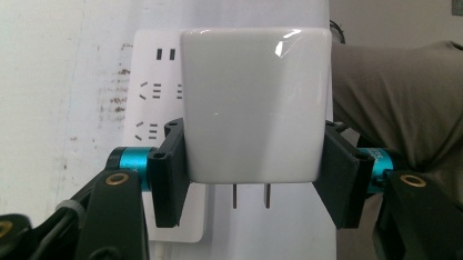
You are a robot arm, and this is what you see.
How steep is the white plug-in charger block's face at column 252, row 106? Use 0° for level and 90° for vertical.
24°
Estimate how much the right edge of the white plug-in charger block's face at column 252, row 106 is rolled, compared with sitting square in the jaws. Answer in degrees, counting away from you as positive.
-2
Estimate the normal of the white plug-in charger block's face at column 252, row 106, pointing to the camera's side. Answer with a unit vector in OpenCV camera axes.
(-0.02, 0.23, -0.97)
